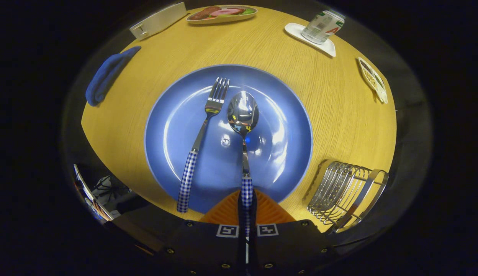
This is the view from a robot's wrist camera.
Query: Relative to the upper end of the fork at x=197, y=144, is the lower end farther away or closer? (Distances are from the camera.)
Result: Closer
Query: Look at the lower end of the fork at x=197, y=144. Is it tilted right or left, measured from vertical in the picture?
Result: Left
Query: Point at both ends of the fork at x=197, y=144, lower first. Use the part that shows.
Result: x=180, y=212 and x=227, y=78
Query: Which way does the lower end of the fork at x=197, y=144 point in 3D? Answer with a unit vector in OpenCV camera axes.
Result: x=-0.24, y=0.93, z=-0.27
